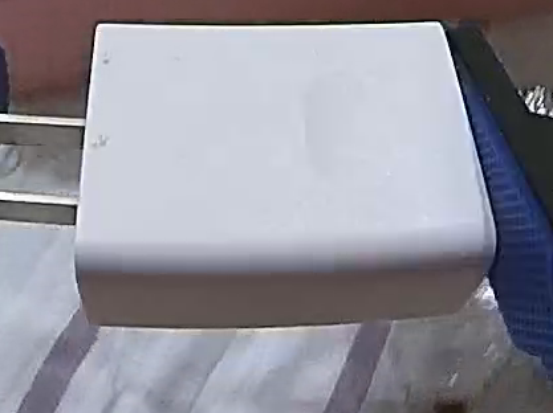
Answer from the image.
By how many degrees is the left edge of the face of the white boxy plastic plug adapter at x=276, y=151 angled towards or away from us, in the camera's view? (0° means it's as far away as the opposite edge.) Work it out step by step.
Normal (right, down, forward): (0.07, -0.47, -0.88)
Result: towards us by 5°

